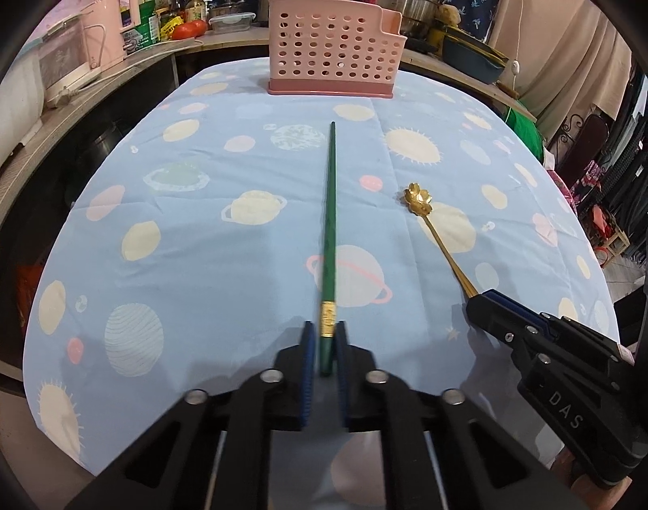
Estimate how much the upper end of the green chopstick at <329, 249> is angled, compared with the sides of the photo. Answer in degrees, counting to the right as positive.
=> 2
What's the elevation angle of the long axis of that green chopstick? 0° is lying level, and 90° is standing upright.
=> 1 deg
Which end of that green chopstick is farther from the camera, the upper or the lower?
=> upper
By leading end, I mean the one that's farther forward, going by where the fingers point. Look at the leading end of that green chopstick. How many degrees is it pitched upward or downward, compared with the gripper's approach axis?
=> up by 44 deg
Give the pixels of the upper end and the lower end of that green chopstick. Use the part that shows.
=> <332, 121> and <325, 377>
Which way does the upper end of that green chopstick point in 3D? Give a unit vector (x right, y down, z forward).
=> x=0.03, y=-0.84, z=0.54
